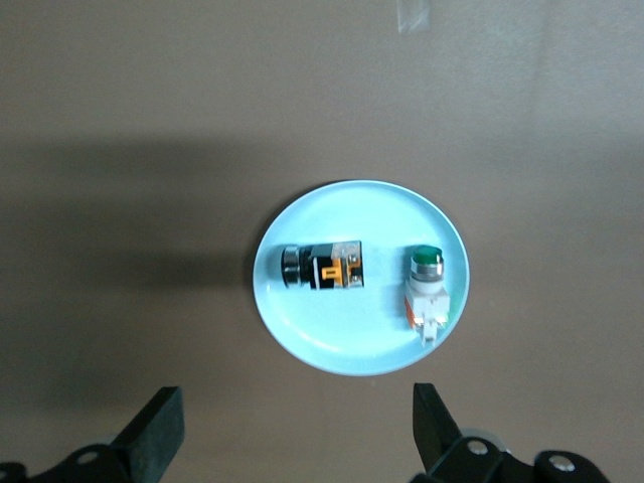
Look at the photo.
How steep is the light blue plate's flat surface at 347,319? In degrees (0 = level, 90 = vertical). 1 degree
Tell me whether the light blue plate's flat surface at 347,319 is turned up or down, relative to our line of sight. down
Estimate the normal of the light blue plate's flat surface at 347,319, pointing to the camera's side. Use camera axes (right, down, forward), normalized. x=-0.02, y=0.33, z=-0.94
